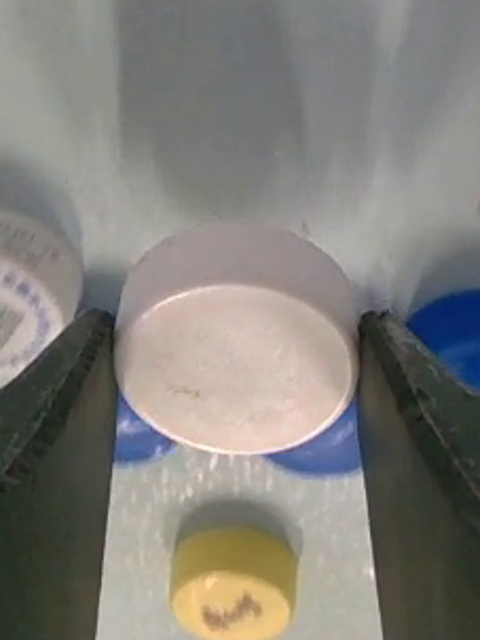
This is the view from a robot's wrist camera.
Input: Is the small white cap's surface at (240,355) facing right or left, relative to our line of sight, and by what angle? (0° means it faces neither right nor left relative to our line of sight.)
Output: 1 deg left
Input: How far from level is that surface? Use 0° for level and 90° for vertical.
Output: 5 deg
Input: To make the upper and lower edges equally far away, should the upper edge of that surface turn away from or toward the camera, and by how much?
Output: turn it 39 deg away from the camera
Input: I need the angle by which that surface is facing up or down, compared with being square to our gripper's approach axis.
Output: 21 deg up
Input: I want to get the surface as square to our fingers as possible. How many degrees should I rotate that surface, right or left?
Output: 0 deg
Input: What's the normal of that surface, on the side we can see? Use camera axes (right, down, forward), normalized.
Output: [-0.01, 0.59, -0.81]
